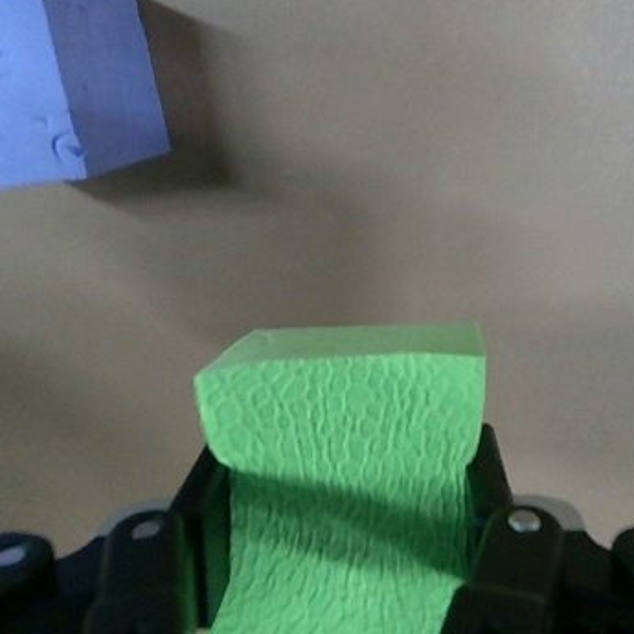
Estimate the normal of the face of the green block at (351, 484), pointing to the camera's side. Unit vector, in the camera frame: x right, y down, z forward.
[-0.12, 0.14, -0.98]
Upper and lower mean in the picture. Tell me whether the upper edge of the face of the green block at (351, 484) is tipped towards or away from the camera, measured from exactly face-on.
Towards
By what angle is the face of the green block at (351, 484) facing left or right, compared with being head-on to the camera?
4° left
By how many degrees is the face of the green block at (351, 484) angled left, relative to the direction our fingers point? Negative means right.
0
